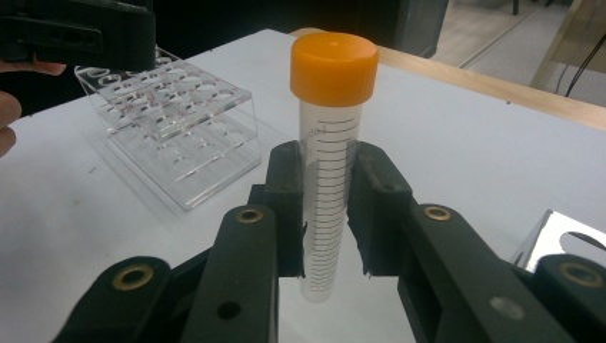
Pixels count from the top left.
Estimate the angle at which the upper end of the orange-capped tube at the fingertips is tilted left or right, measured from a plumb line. right by 1 degree
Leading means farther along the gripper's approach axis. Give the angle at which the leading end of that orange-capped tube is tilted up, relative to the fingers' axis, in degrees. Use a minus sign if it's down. -67
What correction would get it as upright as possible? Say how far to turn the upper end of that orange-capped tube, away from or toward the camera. turn it toward the camera by 2 degrees
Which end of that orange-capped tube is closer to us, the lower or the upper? upper
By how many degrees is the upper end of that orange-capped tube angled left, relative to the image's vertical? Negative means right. -4
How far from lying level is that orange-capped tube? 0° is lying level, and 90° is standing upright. 88 degrees
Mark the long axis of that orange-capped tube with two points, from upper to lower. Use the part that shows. (335, 33) and (318, 302)
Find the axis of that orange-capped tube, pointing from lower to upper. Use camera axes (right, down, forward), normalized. (0.00, -0.75, -0.66)
